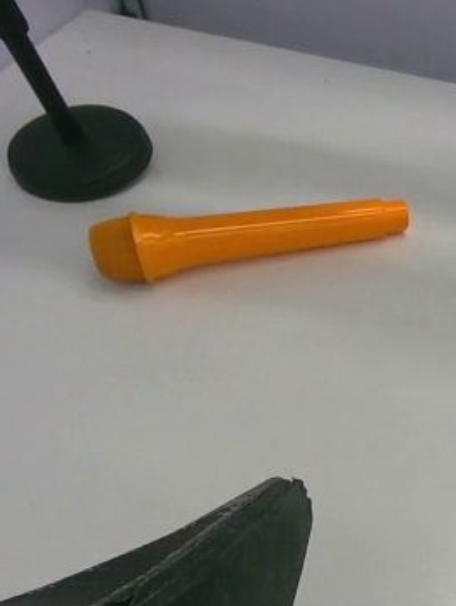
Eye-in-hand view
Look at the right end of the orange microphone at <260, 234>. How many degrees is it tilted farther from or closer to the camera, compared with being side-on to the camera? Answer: 7 deg farther
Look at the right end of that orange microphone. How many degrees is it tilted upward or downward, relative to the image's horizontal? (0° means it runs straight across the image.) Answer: 8 deg up
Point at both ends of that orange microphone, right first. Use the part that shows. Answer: <408, 214> and <93, 258>
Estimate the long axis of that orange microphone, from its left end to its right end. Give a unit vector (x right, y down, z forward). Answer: (0.98, -0.21, 0.06)
